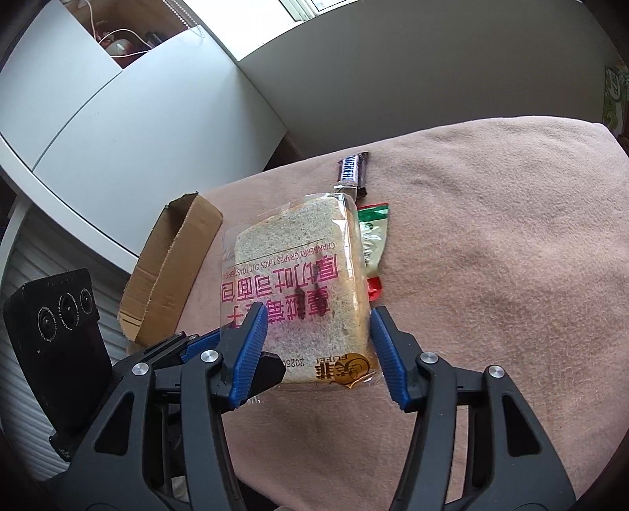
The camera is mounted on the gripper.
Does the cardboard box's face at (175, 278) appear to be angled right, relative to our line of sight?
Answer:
Yes.
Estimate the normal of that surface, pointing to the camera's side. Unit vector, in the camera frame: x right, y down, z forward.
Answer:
(0.86, 0.11, -0.49)
